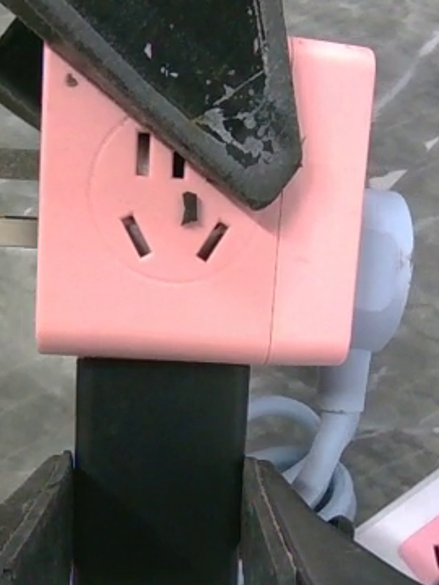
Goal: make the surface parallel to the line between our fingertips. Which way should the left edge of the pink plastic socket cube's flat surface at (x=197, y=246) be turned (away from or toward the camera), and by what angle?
turn it 6 degrees away from the camera
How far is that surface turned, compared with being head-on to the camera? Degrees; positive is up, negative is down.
5
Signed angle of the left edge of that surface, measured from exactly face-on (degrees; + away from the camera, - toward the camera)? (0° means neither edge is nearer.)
-6
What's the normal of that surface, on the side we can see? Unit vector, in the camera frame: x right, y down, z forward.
(0.13, -0.03, -0.99)
